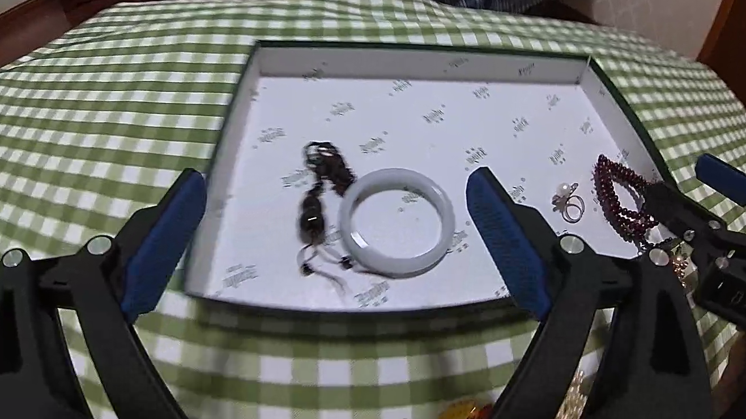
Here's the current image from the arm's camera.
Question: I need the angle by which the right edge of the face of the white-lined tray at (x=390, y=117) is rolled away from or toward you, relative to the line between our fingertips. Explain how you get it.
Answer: Normal (right, down, forward): [0.10, -0.50, -0.86]
Line between the fingertips: [0.99, -0.02, 0.12]
Result: 0°

